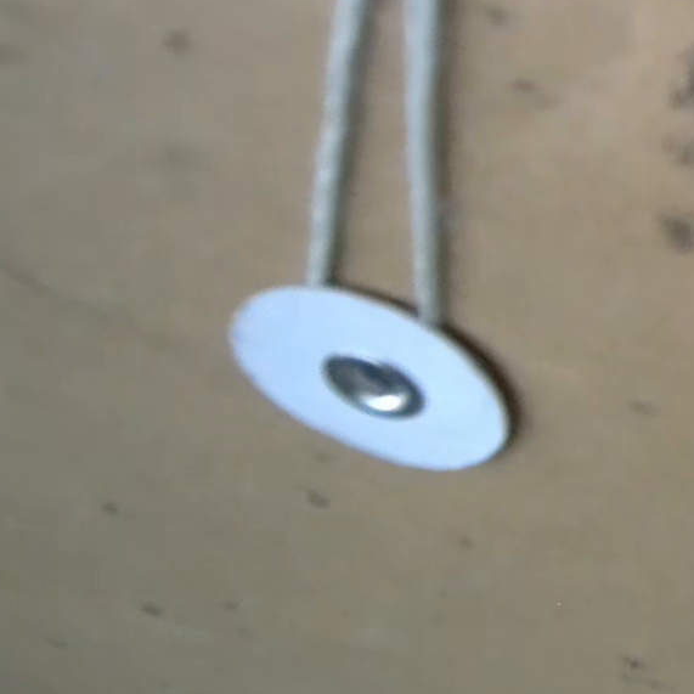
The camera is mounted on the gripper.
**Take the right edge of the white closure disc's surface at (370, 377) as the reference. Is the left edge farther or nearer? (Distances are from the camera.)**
farther

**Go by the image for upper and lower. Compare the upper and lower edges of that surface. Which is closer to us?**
upper

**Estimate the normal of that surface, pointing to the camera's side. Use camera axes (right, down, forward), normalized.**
[-0.57, 0.70, -0.43]

